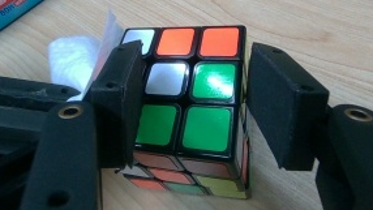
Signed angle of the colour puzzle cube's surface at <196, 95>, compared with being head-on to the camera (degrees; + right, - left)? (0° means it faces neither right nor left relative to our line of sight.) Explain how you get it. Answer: Normal (right, down, forward): (-0.18, -0.44, -0.88)
Result: -10
